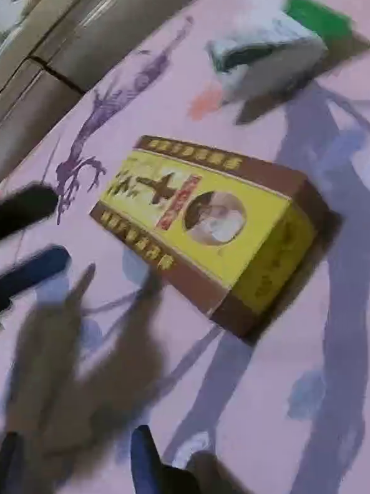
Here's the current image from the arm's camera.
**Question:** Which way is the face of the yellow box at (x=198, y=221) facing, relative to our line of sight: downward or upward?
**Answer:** Up

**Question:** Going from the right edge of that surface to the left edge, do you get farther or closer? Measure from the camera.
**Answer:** Farther

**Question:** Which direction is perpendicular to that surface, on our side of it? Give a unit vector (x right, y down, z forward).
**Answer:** [-0.59, -0.47, -0.66]

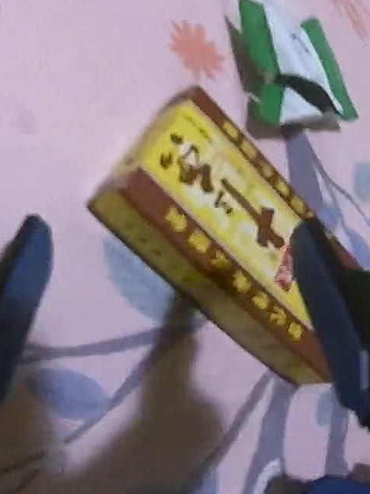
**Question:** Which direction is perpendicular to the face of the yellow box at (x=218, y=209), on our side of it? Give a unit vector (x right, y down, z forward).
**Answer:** [0.59, -0.16, -0.79]

